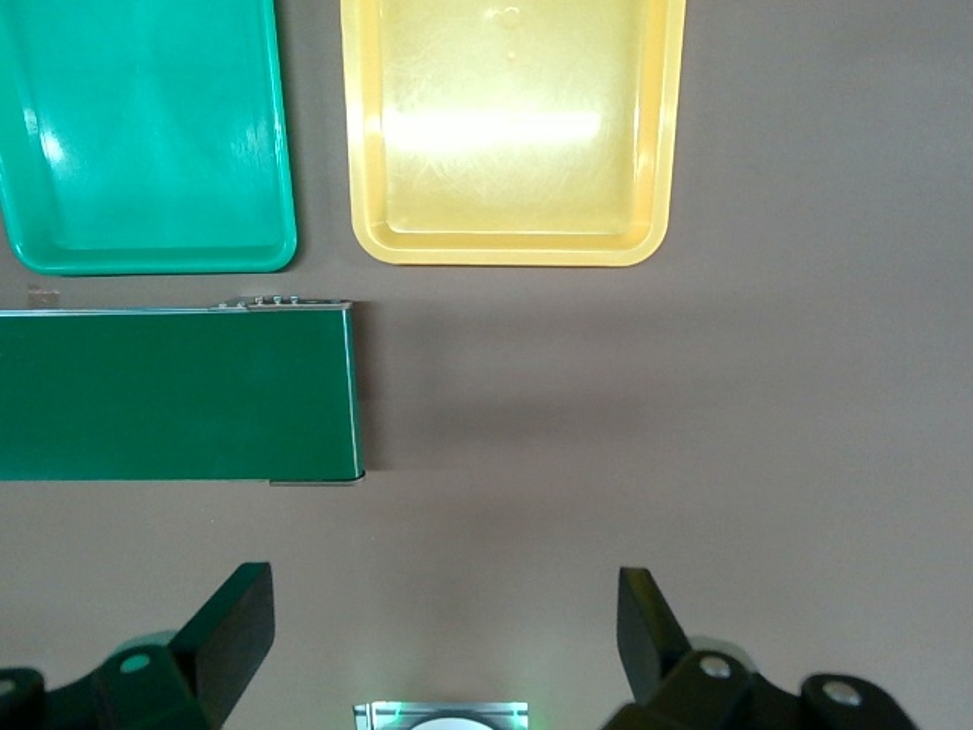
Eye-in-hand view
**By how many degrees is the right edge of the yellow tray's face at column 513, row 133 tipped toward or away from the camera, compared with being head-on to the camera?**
0 degrees.

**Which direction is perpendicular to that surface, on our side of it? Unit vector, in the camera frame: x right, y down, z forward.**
[-0.04, 0.28, -0.96]

